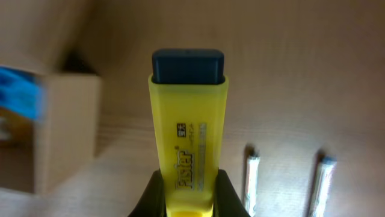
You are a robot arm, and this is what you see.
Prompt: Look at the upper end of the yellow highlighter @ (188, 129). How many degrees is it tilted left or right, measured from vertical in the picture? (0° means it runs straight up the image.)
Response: right by 1 deg

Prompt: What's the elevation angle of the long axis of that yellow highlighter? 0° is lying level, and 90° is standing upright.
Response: 15 deg

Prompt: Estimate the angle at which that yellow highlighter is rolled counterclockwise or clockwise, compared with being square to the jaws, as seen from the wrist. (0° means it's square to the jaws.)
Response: clockwise by 1 deg

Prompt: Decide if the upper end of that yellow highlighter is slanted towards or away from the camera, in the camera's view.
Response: towards the camera

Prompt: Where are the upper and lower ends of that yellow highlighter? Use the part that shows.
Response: (189, 49) and (187, 216)

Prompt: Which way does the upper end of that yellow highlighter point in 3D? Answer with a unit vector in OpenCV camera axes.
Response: [0.02, -0.91, -0.41]

